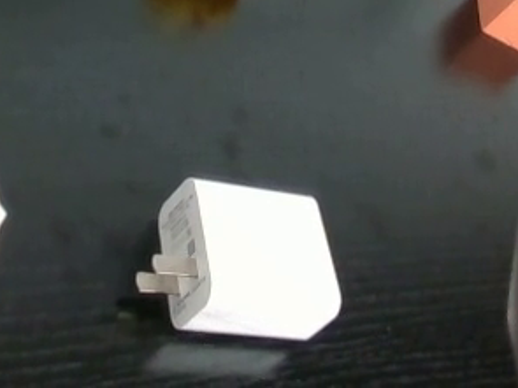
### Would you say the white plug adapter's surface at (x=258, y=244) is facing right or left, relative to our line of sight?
Right

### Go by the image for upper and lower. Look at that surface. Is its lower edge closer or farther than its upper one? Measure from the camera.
Closer

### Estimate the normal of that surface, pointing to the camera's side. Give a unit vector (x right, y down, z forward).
[0.50, -0.50, -0.71]

